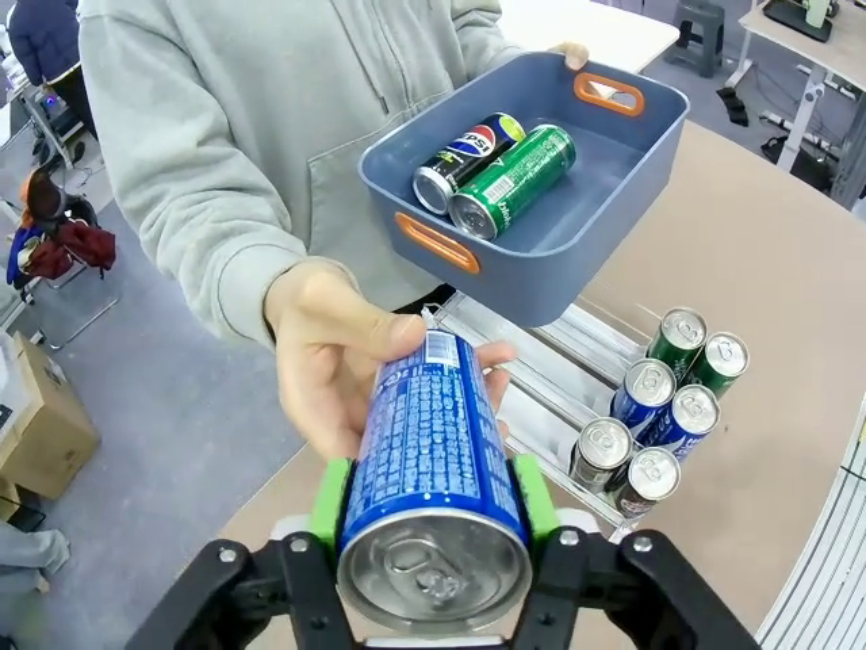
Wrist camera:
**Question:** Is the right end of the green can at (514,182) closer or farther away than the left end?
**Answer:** farther away

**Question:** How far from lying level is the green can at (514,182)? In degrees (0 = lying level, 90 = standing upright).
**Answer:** 1°

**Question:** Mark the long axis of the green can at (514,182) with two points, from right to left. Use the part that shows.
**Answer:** (568,134) and (461,230)

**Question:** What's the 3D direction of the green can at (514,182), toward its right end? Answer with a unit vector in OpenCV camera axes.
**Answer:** [0.67, -0.67, 0.31]

